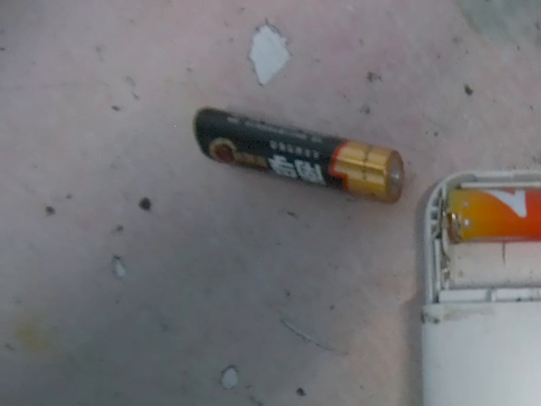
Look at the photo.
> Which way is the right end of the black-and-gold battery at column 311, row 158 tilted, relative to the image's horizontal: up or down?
Down
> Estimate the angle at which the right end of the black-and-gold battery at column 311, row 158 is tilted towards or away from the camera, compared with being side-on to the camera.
Towards the camera by 34 degrees
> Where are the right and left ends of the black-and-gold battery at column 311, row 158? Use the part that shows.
column 403, row 181 and column 194, row 130
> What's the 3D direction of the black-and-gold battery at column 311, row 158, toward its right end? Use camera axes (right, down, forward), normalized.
x=0.79, y=0.11, z=-0.60
